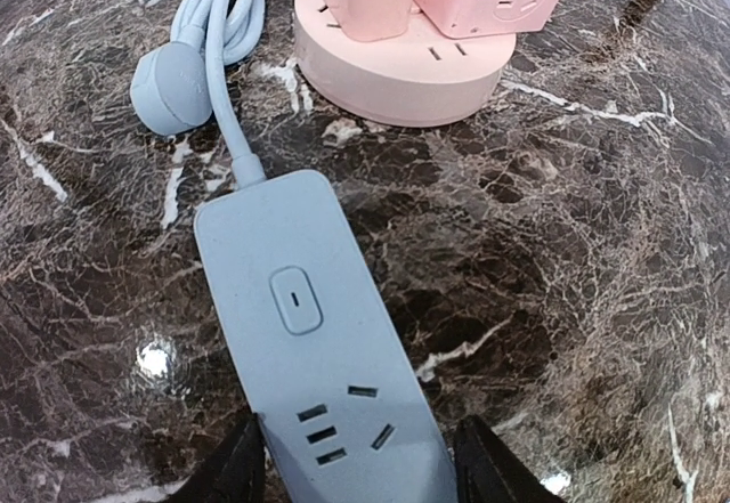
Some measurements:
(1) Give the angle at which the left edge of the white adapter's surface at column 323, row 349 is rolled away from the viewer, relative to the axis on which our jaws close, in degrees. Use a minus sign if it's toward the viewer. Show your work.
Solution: Normal (right, down, forward): [0.09, -0.31, -0.95]
Line between the fingertips: [1.00, -0.02, 0.01]
Result: -5
